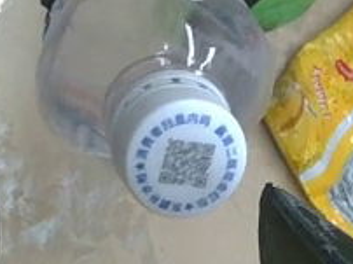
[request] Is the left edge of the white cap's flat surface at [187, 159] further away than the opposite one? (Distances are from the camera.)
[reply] Nope
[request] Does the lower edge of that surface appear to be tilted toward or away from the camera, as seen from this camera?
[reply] Away from the camera
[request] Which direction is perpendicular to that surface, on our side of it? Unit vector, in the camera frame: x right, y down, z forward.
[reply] x=0.21, y=0.35, z=-0.91
